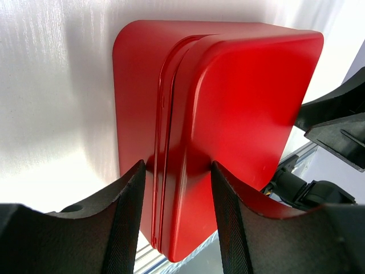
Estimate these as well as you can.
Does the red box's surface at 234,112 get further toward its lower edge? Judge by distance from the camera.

Yes

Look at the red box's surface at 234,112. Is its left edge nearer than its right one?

Yes

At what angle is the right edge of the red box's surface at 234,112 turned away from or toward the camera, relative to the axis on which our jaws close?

Away from the camera by 43°

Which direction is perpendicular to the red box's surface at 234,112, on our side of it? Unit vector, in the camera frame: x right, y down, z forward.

(0.69, 0.41, -0.60)

